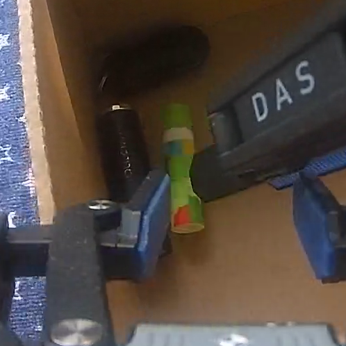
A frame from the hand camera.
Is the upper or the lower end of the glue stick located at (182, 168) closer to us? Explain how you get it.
Ends: lower (191, 233); upper (174, 103)
Axis, upper to lower (right, down, forward): (0.10, 0.86, -0.50)
Result: Lower
